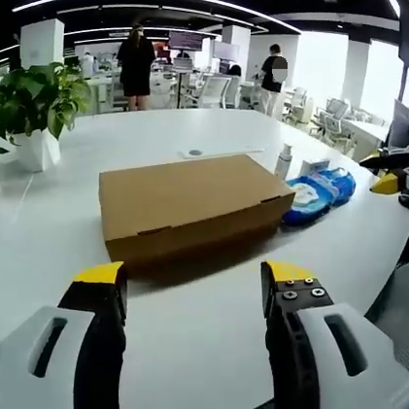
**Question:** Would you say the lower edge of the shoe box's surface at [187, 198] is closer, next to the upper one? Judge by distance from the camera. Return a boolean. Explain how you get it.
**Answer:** Normal (right, down, forward): x=0.10, y=-0.77, z=-0.63
Result: true

